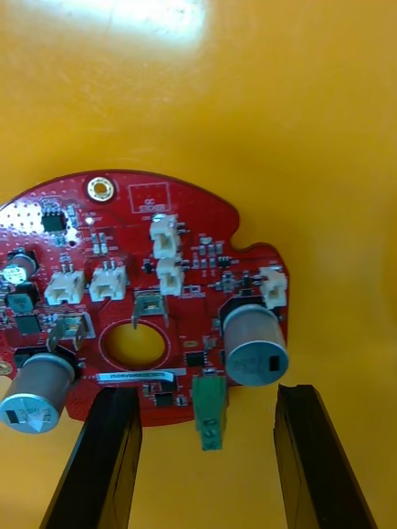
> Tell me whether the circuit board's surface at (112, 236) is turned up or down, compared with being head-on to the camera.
down
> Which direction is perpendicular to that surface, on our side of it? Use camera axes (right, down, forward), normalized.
[-0.01, 0.50, -0.86]
